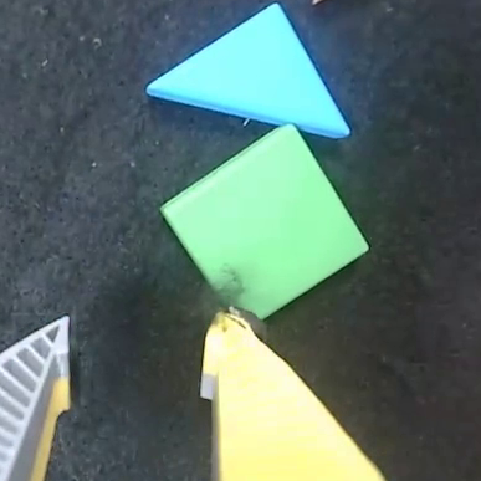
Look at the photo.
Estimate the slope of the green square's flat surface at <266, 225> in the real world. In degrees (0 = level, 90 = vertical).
1°
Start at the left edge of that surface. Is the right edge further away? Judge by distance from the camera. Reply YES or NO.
YES
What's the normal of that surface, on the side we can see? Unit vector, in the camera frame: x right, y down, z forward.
(0.22, 0.11, -0.97)
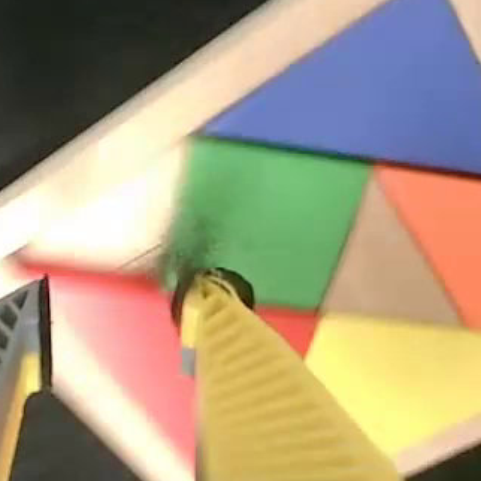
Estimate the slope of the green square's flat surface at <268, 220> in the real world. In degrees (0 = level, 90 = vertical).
1°
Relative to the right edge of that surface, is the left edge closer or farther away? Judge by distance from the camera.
closer
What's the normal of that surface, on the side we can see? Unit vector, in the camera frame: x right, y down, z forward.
(0.18, 0.54, -0.82)
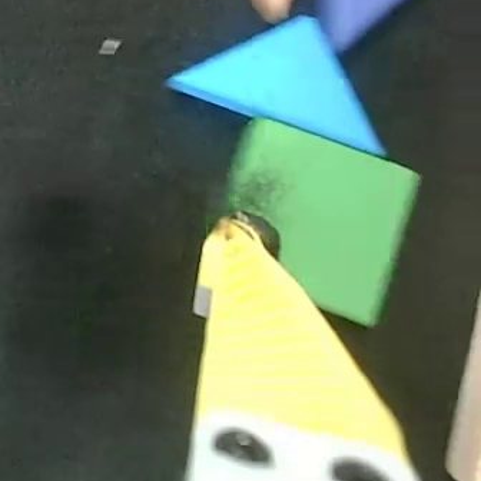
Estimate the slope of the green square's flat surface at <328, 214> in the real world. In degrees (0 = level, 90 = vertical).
0°
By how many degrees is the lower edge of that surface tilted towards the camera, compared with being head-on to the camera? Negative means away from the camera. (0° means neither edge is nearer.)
-3
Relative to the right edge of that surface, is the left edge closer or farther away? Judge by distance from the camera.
closer
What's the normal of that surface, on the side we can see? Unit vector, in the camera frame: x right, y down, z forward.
(0.31, 0.10, -0.95)
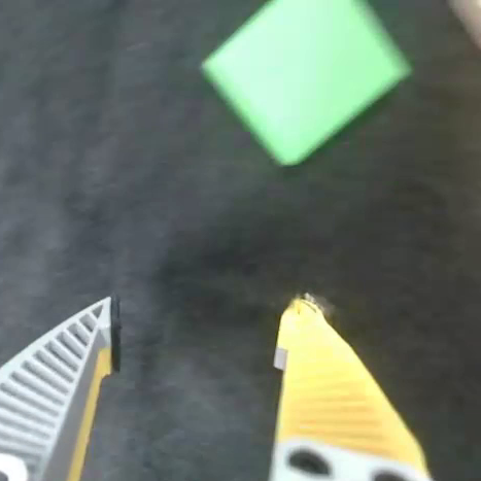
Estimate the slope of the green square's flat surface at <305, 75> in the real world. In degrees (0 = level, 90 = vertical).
3°
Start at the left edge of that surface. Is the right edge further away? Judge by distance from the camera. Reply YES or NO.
YES
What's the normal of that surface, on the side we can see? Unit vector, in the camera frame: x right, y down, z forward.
(0.10, 0.25, -0.96)
